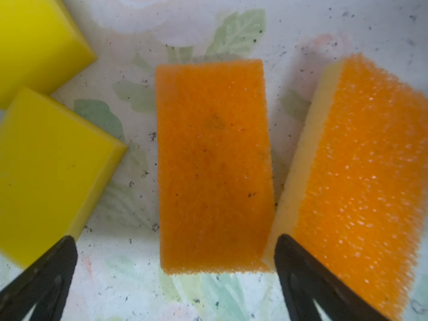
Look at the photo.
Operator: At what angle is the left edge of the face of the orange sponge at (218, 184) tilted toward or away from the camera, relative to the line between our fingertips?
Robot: 3° away
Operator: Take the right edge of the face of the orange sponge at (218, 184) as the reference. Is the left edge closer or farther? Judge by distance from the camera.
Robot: Closer
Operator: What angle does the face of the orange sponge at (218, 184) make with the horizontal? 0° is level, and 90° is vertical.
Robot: 2°
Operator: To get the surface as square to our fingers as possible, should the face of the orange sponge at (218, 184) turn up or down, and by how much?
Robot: Turn it 34° down
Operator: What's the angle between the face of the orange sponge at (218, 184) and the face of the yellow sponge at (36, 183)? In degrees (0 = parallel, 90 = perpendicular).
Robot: 3°
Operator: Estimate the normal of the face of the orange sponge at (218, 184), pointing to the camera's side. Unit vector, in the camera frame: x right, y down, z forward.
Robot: (0.14, 0.01, -0.99)
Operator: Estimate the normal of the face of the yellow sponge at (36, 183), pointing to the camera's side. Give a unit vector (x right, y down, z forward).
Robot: (0.11, 0.05, -0.99)
